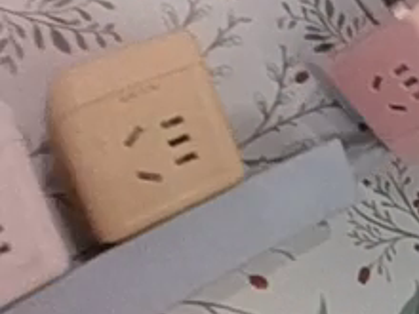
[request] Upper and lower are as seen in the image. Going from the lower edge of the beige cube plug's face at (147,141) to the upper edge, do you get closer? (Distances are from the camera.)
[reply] Nope.
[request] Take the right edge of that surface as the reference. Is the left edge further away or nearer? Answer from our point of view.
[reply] Nearer.
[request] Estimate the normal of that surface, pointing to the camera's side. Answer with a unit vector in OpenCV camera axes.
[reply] [0.29, -0.22, -0.93]
